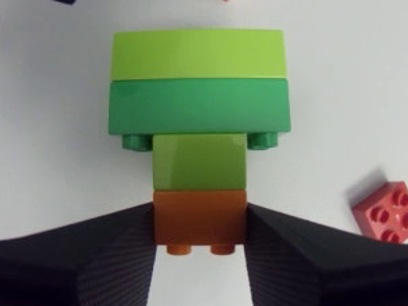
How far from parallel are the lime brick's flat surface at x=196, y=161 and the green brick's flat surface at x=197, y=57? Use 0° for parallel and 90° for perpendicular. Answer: 1 degree
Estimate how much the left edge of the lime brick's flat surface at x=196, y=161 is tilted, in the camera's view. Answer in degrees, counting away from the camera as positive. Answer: 3
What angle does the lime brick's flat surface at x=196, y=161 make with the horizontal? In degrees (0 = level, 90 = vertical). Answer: 5 degrees
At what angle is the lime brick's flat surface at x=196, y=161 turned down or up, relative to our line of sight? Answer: 0 degrees
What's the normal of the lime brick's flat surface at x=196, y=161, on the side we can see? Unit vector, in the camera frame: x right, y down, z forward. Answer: x=-0.02, y=-0.03, z=-1.00
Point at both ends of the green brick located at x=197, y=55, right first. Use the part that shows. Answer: x=285, y=54 and x=110, y=60
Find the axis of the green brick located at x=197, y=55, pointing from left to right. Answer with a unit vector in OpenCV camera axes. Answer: x=1.00, y=-0.04, z=-0.01
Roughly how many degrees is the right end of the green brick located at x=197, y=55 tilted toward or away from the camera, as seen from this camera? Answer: toward by 1 degree
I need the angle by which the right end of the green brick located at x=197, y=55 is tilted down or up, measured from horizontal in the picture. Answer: up by 2 degrees
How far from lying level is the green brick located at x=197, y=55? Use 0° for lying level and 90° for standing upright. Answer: 3 degrees
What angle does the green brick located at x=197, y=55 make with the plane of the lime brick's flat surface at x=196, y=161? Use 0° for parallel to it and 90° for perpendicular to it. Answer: 1 degree
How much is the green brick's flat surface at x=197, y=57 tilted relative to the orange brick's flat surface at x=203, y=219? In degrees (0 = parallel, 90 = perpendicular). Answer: 5 degrees
